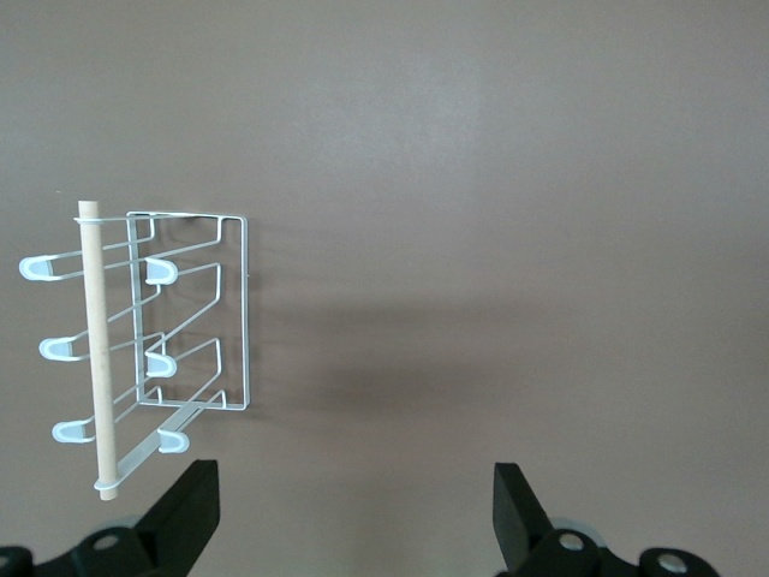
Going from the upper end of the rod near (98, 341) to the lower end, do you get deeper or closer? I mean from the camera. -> Deeper
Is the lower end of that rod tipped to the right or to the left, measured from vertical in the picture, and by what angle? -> 4° to the right
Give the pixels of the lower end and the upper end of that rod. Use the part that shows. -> (110, 484) and (88, 201)
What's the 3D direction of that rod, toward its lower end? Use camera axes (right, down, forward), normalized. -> [-0.08, 0.97, 0.23]
